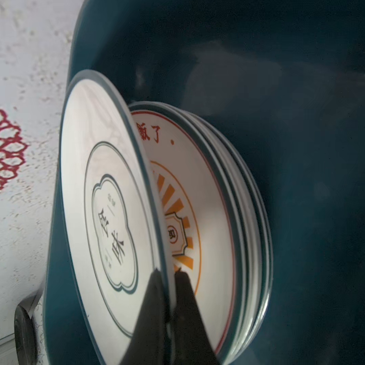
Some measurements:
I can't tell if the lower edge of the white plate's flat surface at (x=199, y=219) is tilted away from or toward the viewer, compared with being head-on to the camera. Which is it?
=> Away.
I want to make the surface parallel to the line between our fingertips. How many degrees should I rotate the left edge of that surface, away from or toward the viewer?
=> Turn it toward the viewer by 51 degrees.
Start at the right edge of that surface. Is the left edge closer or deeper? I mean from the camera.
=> Deeper.
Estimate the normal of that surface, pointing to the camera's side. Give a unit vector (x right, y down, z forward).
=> (-0.73, 0.15, -0.66)
